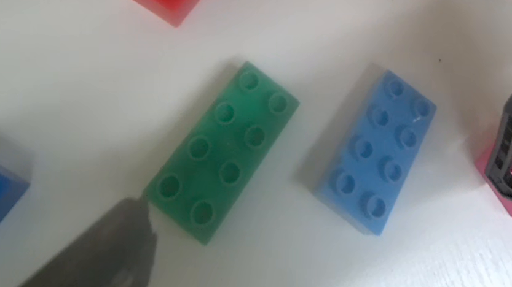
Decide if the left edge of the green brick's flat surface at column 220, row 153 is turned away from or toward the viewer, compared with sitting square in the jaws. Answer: toward
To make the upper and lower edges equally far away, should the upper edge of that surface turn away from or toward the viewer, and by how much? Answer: turn it toward the viewer by 8°
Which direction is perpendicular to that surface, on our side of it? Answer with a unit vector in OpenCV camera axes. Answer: x=0.12, y=-0.15, z=-0.98
